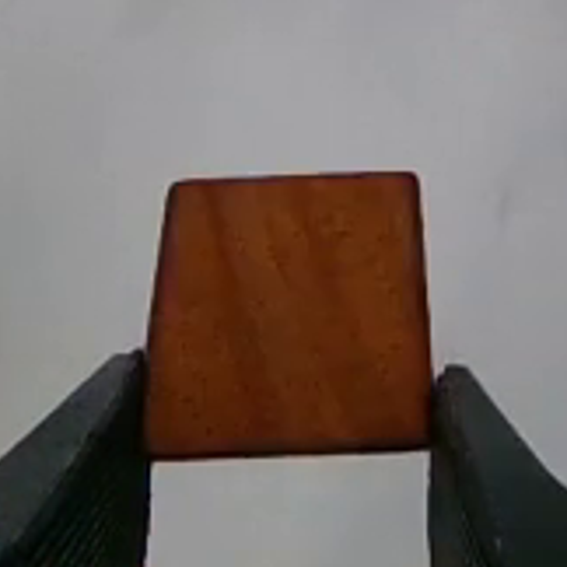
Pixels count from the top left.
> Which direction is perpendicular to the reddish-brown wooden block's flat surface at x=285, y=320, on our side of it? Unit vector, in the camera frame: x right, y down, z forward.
(-0.07, -0.70, -0.71)
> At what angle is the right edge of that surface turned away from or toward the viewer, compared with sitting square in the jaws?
2 degrees toward
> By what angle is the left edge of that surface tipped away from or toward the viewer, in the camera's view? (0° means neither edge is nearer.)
5 degrees away
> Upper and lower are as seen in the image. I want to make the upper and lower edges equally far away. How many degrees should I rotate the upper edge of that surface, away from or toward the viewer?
turn it 43 degrees toward the viewer
